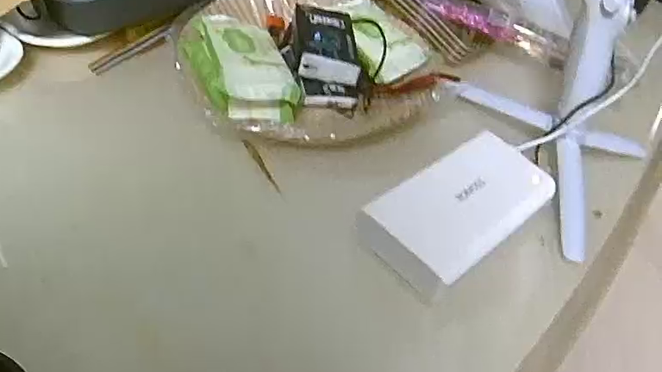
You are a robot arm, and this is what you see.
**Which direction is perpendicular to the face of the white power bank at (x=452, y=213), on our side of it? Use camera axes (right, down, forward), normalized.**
[0.15, -0.75, -0.64]

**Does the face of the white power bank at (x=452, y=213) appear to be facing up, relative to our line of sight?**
Yes.

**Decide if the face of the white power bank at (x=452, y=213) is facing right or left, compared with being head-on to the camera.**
Right.

